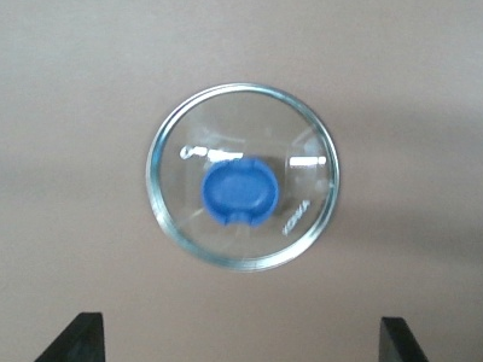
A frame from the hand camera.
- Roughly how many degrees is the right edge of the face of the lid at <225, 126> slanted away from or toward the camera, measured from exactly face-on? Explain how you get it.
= Normal (right, down, forward): (-0.08, 0.21, -0.98)
Result: 6° toward the camera.
